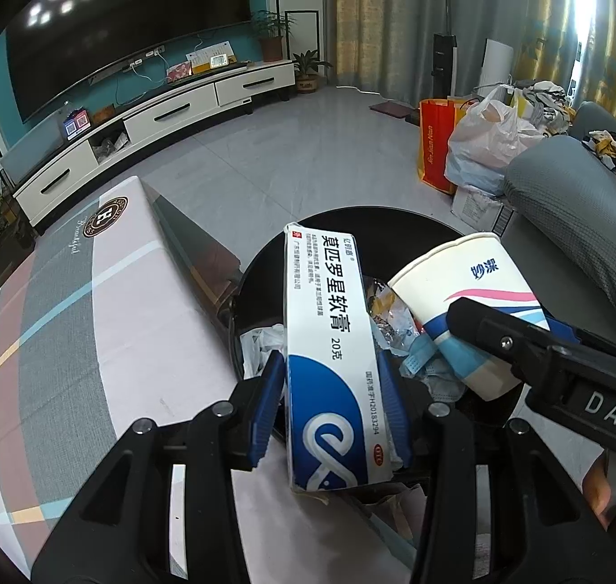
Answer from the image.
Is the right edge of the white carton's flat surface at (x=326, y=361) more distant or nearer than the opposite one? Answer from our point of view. More distant
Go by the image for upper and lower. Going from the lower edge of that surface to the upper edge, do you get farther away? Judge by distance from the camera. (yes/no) Yes
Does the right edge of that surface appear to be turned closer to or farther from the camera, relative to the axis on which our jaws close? Farther
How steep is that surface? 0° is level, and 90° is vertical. 16 degrees
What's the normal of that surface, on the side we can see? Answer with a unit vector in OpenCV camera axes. (0.21, -0.53, -0.82)
